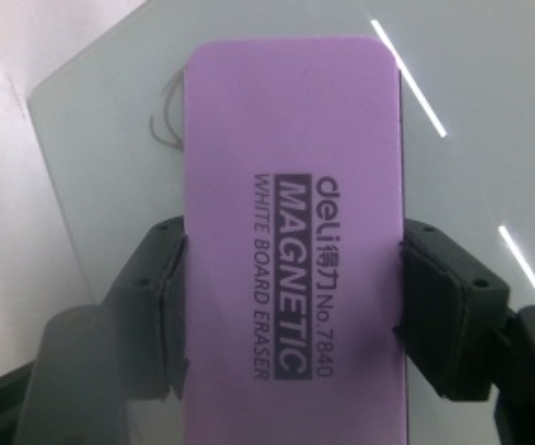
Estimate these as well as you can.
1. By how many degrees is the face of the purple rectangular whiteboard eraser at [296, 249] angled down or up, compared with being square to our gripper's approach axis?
20° up
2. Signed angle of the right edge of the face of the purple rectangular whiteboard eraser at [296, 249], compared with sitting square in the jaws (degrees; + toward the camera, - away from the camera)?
3
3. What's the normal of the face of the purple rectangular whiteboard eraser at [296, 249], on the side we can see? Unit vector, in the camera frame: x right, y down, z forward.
[-0.02, -0.05, -1.00]
